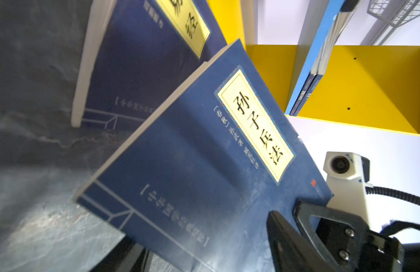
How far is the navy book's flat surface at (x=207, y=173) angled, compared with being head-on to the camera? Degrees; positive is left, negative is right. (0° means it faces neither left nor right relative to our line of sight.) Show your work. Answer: Normal (right, down, forward): [0.62, 0.01, -0.79]
Result: -38
